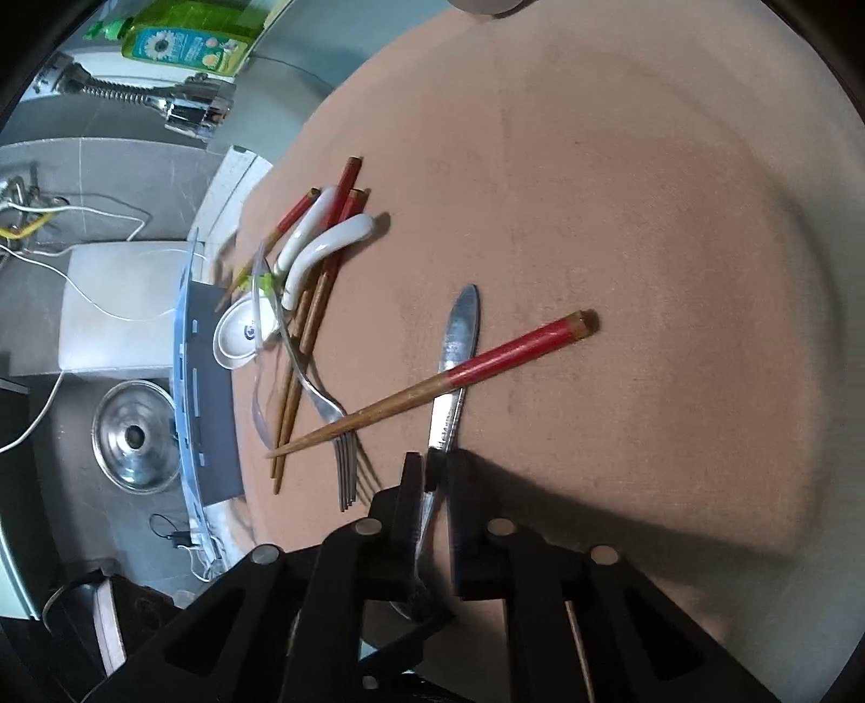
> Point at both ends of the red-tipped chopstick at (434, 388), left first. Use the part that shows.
(269, 456) and (598, 317)
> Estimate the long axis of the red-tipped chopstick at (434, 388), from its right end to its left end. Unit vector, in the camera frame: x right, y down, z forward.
[-0.73, 0.37, 0.57]
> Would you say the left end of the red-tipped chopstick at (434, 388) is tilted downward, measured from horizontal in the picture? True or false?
True.
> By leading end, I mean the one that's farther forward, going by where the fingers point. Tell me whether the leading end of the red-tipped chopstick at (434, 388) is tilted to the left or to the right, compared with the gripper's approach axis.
Left.
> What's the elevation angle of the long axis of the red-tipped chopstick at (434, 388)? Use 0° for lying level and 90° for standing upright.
3 degrees.
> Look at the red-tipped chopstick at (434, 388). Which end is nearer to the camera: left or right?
Right.
